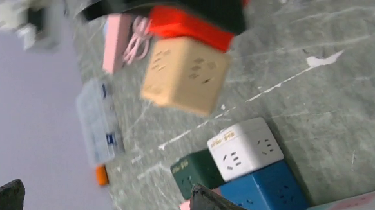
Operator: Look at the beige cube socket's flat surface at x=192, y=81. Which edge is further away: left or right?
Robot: The right edge
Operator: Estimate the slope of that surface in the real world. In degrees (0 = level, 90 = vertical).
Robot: 79°
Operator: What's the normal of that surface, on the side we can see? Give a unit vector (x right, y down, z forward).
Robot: [0.52, 0.15, -0.84]
